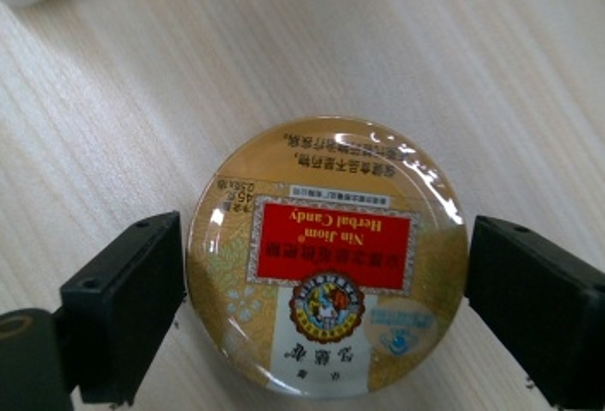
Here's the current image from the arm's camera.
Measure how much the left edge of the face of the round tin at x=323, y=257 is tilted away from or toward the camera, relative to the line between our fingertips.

Toward the camera by 4 deg.

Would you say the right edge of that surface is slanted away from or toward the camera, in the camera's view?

Away from the camera.

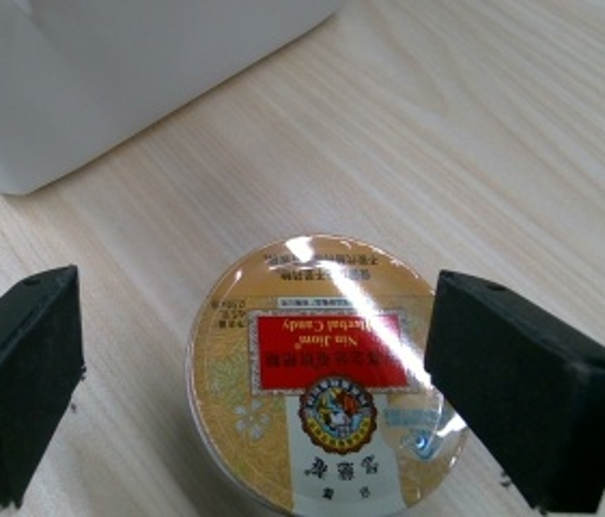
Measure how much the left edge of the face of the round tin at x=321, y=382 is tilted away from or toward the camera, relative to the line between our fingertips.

Toward the camera by 1 deg.

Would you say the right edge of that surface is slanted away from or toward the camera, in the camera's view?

Away from the camera.

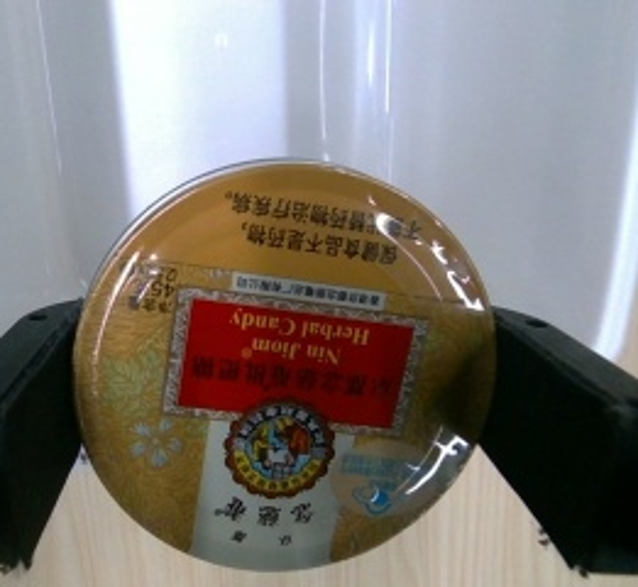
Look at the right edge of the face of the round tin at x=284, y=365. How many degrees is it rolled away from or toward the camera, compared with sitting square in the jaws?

Away from the camera by 2 deg.

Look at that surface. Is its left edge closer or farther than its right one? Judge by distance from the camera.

Closer.

